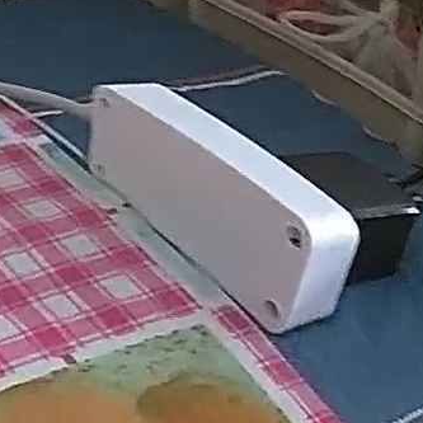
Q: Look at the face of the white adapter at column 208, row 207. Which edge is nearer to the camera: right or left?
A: The right edge
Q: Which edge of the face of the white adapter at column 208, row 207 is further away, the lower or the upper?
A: The lower edge
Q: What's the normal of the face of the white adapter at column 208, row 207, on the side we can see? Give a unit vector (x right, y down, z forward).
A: [-0.69, 0.15, -0.70]
